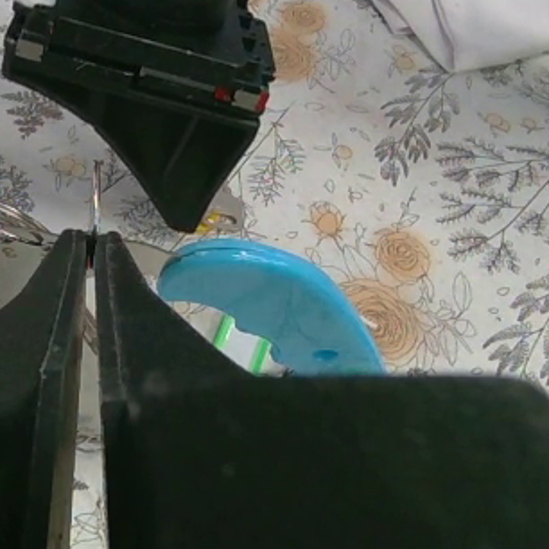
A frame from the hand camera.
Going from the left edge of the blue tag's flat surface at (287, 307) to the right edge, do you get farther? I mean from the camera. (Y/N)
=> Y
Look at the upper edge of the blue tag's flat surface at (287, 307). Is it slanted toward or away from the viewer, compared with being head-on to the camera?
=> toward
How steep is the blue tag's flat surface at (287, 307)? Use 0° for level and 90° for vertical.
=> 81°
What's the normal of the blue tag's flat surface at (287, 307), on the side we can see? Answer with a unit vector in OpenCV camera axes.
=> (0.15, 0.79, -0.60)
